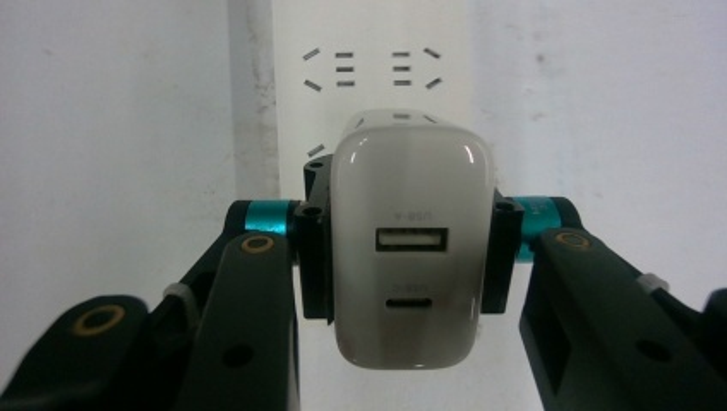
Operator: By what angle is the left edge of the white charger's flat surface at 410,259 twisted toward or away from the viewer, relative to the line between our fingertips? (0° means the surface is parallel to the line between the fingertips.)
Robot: 1 degree away
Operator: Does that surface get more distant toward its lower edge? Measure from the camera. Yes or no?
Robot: yes
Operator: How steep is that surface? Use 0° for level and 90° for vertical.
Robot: 16 degrees
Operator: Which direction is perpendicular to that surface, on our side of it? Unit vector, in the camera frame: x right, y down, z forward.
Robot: (0.00, 0.24, -0.97)
